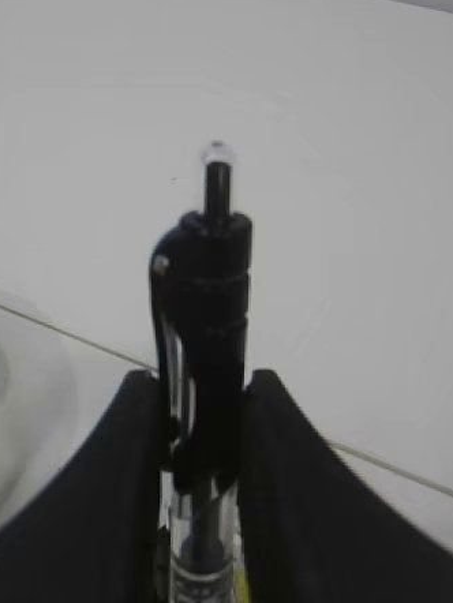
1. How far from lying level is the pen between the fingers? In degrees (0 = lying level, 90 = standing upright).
67°
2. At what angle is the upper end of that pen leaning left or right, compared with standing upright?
Left by 1°
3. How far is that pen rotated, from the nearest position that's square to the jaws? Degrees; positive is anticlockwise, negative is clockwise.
0
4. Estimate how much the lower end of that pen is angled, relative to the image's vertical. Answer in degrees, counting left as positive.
0
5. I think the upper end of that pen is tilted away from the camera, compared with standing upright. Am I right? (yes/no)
Yes
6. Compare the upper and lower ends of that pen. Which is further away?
The lower end
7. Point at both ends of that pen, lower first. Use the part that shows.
(201,602) and (203,143)
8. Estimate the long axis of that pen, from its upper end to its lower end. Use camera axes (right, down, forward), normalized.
x=-0.02, y=0.91, z=0.42
